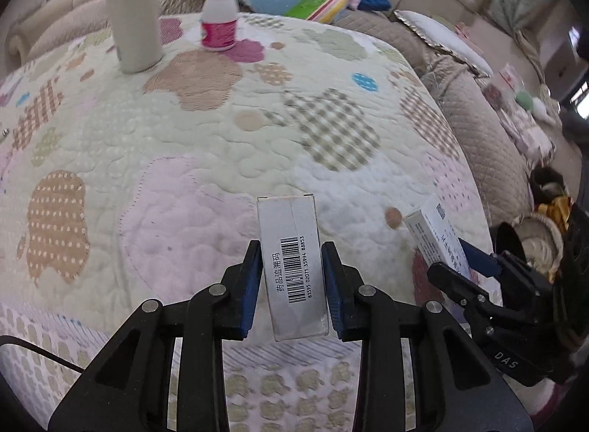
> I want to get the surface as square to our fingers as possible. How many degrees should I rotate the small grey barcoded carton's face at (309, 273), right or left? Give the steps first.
Normal (right, down, forward): [0.08, -0.12, -0.99]
Fingers: [-0.02, -0.35, 0.93]
Result: Turn it left by 4°.
